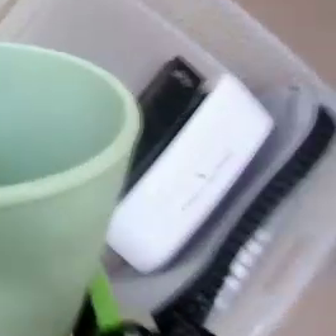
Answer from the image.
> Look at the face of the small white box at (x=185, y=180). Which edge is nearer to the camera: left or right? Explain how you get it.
Normal (right, down, forward): (0.23, -0.03, -0.97)
Result: Left.
